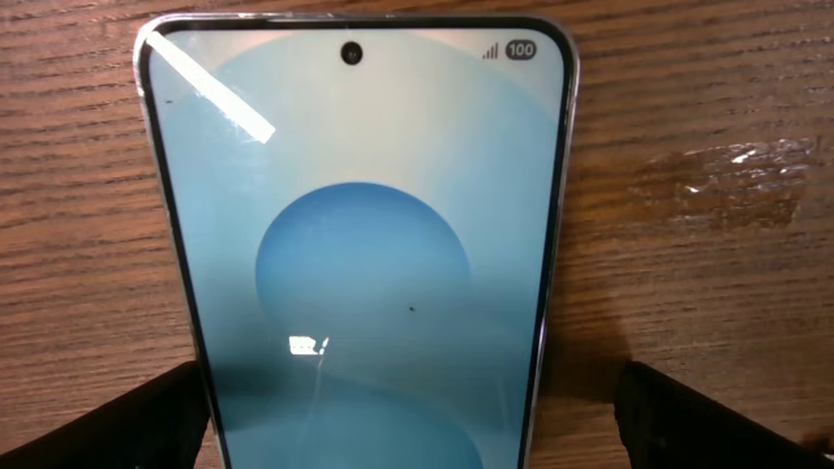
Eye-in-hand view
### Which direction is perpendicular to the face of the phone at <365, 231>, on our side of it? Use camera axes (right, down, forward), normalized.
(-0.01, 0.34, -0.94)

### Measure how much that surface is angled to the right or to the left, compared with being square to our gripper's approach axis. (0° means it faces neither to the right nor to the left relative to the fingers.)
To the left by 1 degree

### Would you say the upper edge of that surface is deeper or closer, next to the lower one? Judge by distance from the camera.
Closer

